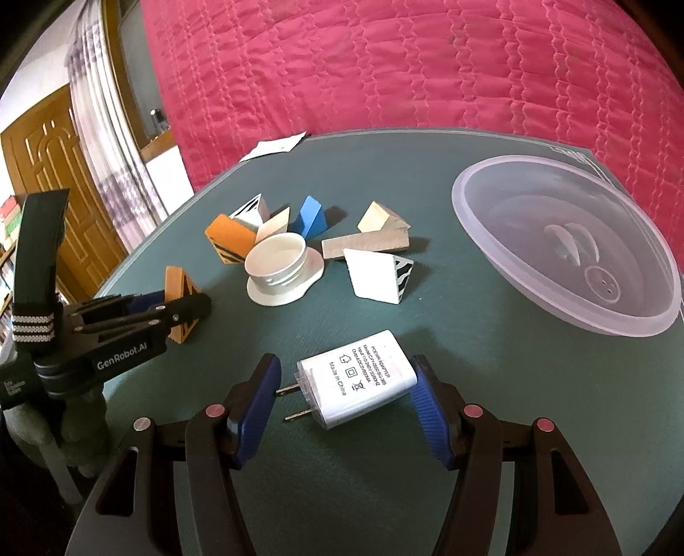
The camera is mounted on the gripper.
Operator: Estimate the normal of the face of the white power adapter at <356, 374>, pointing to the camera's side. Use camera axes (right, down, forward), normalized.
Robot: (-0.01, -0.67, -0.74)
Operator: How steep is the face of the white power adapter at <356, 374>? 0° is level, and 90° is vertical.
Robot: 13 degrees.
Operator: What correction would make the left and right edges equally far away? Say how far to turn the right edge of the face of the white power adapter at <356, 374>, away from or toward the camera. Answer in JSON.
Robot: {"turn": "toward", "degrees": 2}
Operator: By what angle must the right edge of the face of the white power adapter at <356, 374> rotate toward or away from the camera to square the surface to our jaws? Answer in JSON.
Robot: {"turn": "none", "degrees": 0}
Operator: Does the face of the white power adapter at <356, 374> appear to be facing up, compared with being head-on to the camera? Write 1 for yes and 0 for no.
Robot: 1
